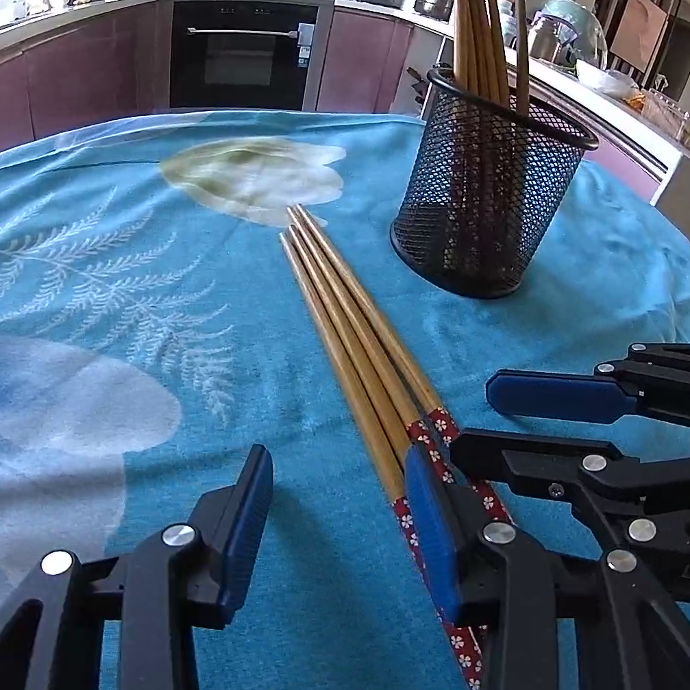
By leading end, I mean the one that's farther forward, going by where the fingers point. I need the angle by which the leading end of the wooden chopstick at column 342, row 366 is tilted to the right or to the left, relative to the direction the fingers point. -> To the left by 23°.
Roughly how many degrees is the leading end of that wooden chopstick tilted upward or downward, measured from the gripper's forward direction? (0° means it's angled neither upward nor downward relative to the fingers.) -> Upward by 35°.
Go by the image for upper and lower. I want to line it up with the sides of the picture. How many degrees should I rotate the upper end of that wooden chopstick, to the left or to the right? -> Turn it to the right by 24°.
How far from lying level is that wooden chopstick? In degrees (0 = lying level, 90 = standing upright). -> 2°.
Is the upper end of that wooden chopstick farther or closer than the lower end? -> Farther.
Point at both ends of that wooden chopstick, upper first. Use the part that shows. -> column 283, row 234 and column 402, row 498
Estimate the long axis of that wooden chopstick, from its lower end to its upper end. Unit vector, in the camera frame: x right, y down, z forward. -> (-0.34, -0.73, 0.59)
